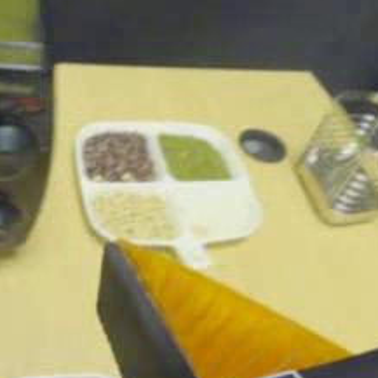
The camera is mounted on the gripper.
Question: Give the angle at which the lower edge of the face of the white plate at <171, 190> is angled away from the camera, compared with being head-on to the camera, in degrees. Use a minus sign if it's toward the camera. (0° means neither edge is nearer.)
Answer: -41

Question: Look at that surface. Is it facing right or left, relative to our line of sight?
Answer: right

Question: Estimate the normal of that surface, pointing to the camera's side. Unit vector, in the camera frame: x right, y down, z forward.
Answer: (0.28, -0.63, -0.72)

